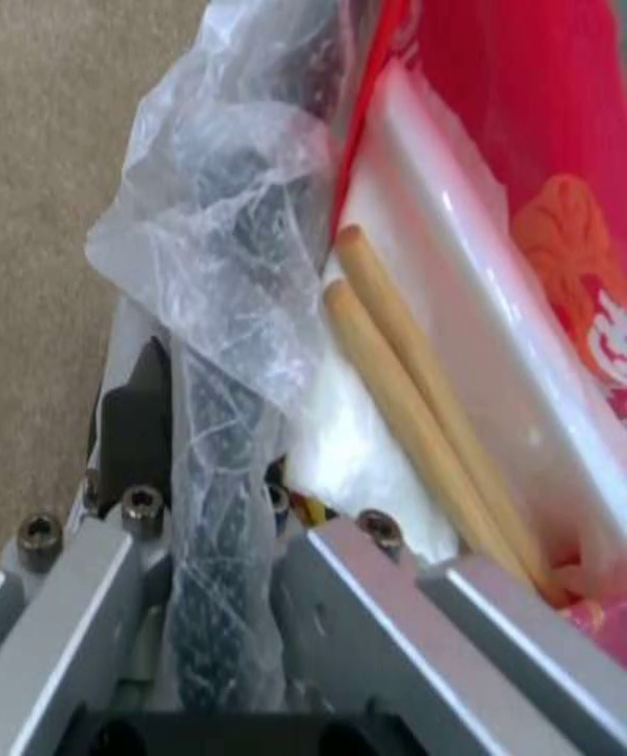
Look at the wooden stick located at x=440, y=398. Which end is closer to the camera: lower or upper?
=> the upper end
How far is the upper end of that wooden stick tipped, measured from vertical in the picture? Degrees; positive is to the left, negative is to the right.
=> 30
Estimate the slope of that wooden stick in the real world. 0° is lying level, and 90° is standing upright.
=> 8°
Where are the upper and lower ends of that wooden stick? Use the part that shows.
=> x=343, y=229 and x=558, y=603
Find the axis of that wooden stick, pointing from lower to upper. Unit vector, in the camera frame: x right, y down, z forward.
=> x=-0.57, y=-0.76, z=-0.31
